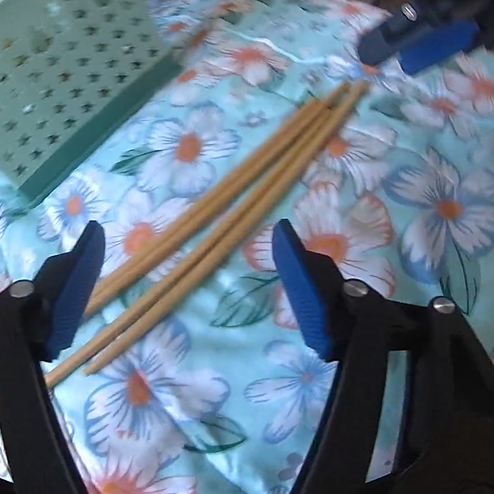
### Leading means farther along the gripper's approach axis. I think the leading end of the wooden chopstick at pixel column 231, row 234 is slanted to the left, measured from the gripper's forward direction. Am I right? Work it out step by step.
Ends: upper column 364, row 80; lower column 81, row 369
Axis, lower to upper (right, down, forward): (0.67, -0.72, 0.19)
Fingers: (-0.17, -0.55, 0.82)
Result: No

